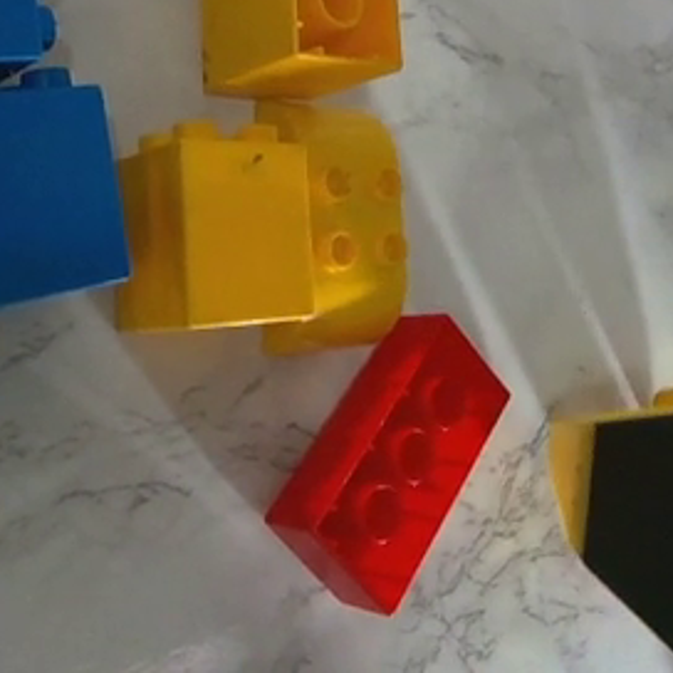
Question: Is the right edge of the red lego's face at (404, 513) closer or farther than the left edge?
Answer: farther

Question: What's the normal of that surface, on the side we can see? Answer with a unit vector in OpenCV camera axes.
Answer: x=0.50, y=-0.14, z=-0.86

